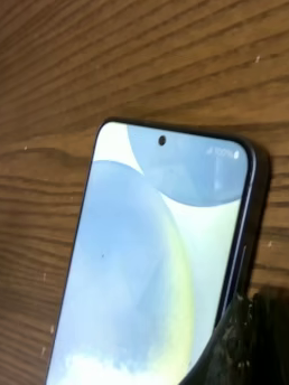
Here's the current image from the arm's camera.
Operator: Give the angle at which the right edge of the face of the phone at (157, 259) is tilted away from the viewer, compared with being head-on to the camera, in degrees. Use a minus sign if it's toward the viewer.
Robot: -48
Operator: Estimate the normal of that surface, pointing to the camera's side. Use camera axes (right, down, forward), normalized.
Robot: [-0.77, -0.09, -0.63]
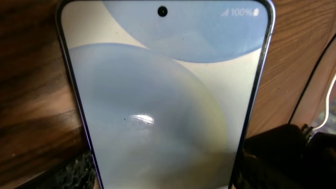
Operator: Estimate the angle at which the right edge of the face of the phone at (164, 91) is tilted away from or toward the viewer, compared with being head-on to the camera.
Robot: 2 deg toward the viewer
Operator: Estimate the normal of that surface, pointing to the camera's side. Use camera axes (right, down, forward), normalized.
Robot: [-0.01, 0.41, -0.91]
